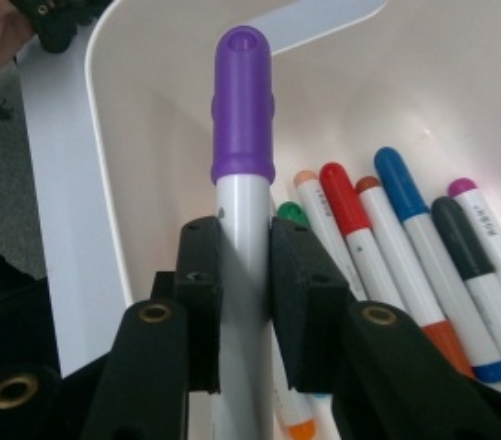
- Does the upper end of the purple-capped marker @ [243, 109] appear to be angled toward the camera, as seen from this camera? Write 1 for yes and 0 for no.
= 0
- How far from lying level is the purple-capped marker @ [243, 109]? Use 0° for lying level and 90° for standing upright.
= 6°
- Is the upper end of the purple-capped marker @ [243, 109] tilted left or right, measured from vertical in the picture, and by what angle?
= left by 2°
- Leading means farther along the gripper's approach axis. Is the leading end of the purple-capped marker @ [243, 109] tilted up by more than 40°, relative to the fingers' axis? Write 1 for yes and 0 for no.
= 1
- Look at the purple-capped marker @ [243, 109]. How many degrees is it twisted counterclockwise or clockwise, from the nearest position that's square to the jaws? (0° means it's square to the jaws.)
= counterclockwise by 1°
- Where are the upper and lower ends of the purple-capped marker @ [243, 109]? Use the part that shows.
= [240, 26] and [246, 185]
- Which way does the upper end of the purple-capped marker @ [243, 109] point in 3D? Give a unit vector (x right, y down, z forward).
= (-0.04, -0.98, 0.18)
